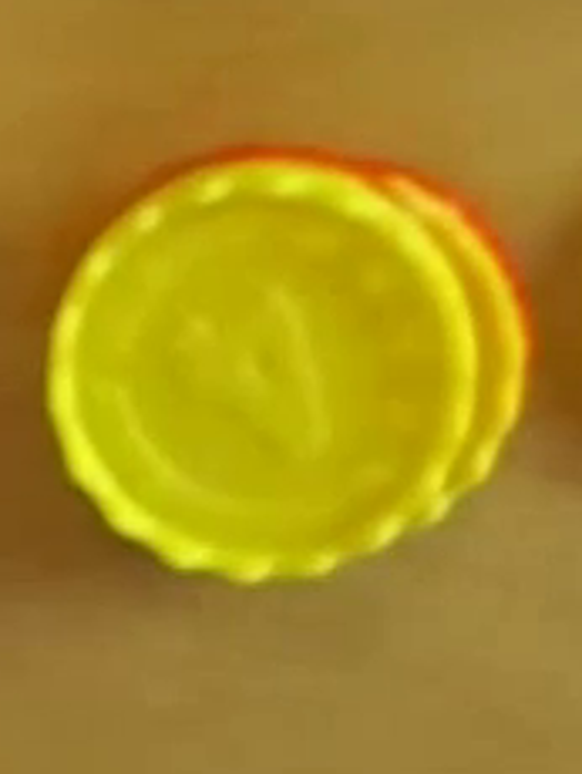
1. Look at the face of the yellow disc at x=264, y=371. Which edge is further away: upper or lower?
lower
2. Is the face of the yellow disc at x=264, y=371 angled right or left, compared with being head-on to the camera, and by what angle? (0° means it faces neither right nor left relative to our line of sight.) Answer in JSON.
{"direction": "left", "degrees": 1}
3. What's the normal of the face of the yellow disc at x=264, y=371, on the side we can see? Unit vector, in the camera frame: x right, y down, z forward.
x=-0.01, y=0.28, z=-0.96
